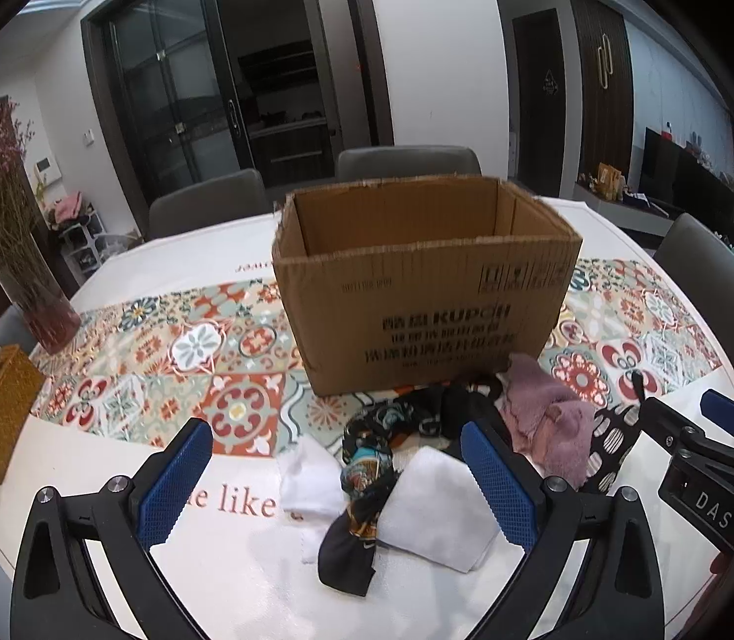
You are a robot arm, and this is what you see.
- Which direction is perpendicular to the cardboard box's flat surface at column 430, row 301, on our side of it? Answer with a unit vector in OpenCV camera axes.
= x=0.09, y=0.68, z=-0.73
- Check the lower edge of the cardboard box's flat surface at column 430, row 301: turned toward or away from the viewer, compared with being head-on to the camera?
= away from the viewer
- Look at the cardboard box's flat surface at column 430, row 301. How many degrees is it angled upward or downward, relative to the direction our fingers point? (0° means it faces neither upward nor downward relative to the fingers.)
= downward by 30°
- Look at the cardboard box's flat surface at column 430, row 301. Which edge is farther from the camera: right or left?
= the right edge
